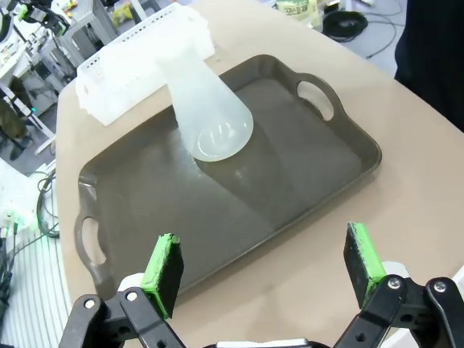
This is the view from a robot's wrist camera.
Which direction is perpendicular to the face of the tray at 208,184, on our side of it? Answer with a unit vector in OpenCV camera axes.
x=-0.32, y=-0.50, z=-0.80
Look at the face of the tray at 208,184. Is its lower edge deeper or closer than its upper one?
closer
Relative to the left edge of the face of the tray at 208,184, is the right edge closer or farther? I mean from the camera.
closer
